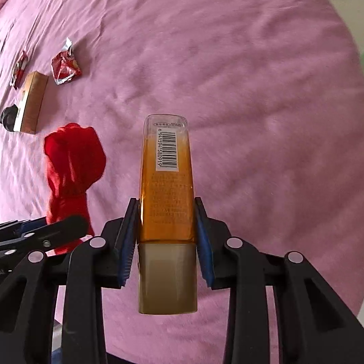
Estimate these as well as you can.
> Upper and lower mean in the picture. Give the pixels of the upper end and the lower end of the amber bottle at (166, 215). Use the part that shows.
(165, 114) and (167, 315)
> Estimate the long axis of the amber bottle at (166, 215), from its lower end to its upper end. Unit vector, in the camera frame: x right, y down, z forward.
[-0.04, -0.93, 0.37]
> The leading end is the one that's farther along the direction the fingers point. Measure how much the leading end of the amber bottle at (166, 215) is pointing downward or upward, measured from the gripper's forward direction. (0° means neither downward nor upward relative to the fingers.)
45 deg up.
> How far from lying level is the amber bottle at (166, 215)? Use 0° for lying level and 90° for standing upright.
22 deg.
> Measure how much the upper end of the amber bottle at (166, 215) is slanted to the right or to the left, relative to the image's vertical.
1 deg left.
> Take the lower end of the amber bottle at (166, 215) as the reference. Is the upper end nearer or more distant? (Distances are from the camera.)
More distant.
